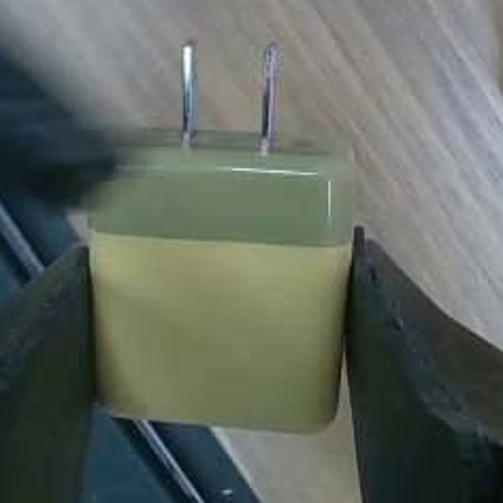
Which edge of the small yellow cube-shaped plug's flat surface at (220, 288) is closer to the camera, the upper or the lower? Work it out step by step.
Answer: Normal (right, down, forward): x=-0.13, y=0.25, z=-0.96
Result: upper
